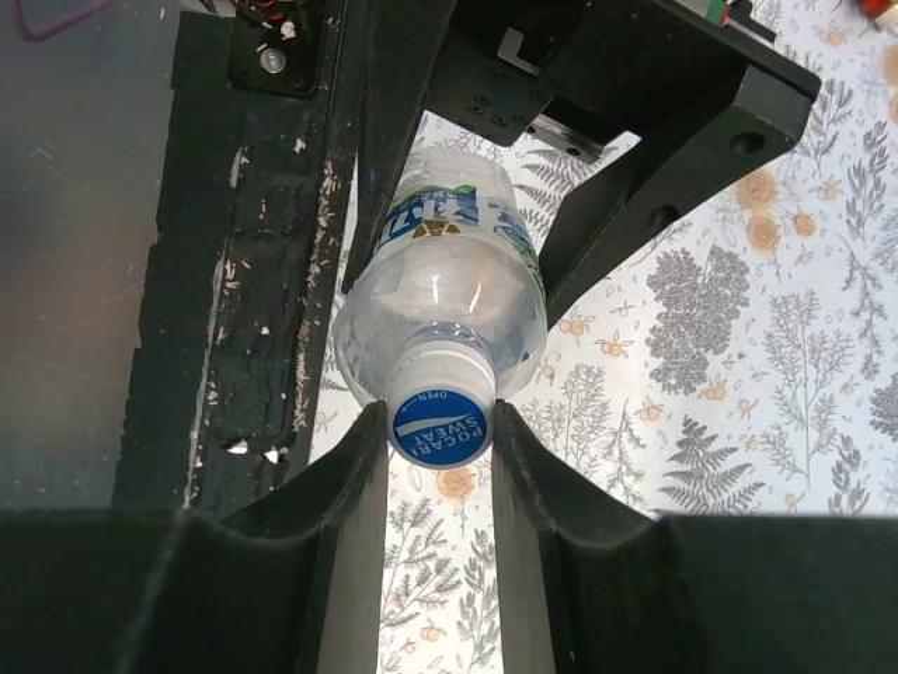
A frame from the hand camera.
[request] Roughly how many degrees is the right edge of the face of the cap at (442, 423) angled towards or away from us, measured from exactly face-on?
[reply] Away from us by 2 degrees.
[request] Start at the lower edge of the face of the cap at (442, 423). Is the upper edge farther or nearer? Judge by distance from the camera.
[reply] Nearer.
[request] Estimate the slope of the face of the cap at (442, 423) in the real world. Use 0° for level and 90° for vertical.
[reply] 29 degrees.
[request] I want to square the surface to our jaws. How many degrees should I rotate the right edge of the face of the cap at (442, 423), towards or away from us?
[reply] Turn it towards us by 3 degrees.
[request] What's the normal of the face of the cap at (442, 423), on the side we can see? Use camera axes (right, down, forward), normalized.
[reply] x=0.04, y=0.43, z=-0.90
